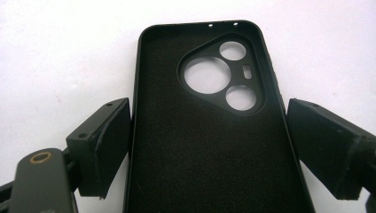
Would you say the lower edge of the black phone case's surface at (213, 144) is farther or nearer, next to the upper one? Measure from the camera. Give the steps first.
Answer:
Normal (right, down, forward): x=-0.04, y=-0.49, z=-0.87
Result: nearer
